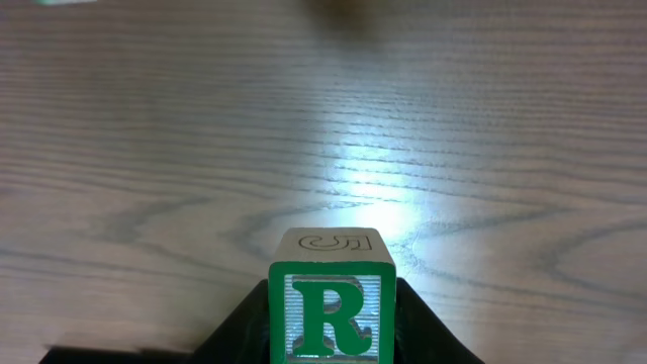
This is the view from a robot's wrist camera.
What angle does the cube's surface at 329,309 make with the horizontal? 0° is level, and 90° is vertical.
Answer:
28°
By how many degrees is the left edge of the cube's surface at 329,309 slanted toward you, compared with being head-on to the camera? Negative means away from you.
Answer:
0
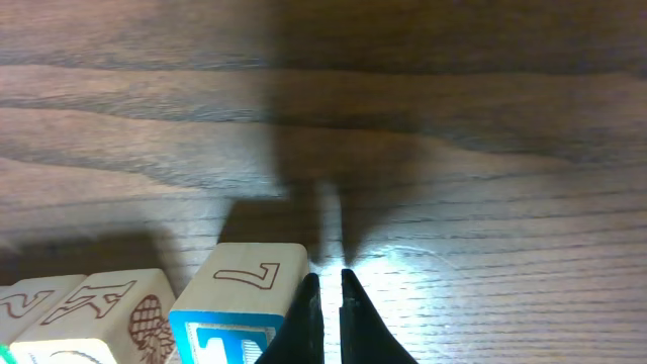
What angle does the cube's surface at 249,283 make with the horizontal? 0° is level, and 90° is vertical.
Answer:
86°
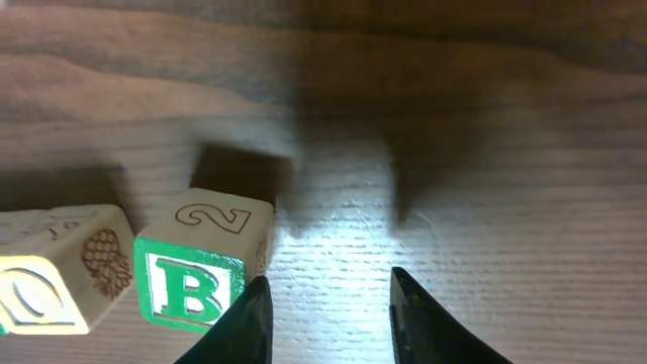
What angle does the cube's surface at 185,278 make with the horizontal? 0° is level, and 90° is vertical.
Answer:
5°
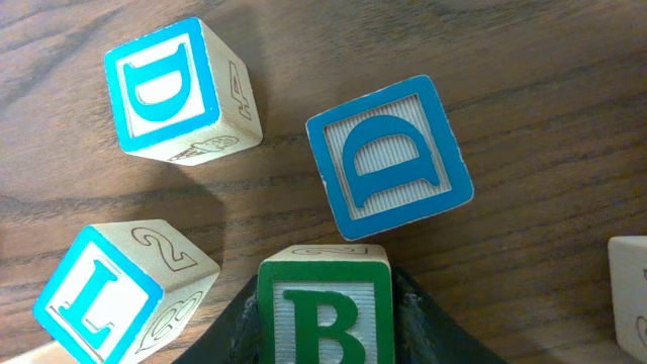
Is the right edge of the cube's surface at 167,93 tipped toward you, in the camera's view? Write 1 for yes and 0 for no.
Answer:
1
